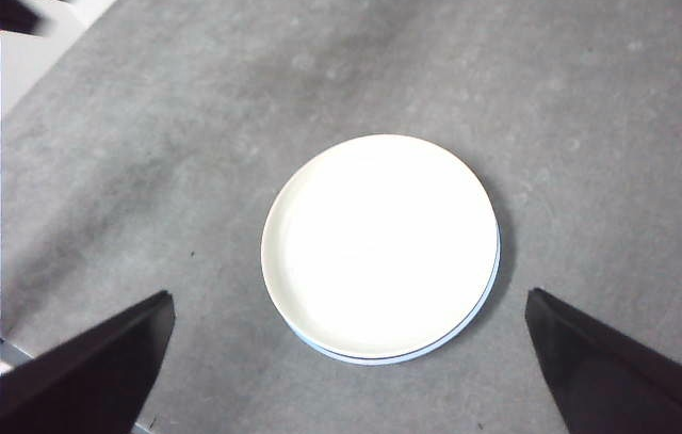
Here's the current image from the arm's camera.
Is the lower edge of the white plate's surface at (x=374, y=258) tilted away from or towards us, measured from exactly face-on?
Towards us
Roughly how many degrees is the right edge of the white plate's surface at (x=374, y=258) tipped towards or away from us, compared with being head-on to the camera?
9 degrees towards us
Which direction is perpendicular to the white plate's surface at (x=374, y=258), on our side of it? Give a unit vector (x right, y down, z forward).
[-0.20, -0.46, -0.86]
